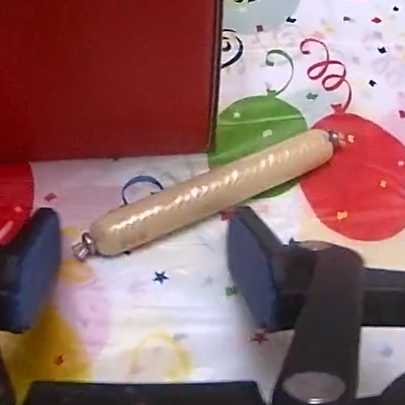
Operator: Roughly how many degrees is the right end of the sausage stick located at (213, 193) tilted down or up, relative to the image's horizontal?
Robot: Up by 23 deg.
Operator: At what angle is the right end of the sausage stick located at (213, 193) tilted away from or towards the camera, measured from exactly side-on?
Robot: Away from the camera by 20 deg.
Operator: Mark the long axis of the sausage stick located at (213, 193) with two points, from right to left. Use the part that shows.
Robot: (350, 131) and (73, 250)
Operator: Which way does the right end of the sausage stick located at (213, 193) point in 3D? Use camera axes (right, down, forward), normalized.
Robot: [0.88, -0.37, 0.31]
